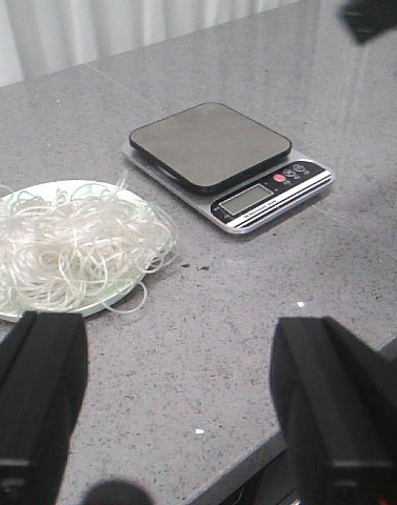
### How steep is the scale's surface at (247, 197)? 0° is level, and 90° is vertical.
7 deg

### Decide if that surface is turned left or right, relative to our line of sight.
right

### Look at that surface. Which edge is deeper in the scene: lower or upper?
upper

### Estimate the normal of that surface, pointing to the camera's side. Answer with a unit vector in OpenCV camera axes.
x=0.07, y=-0.68, z=-0.73

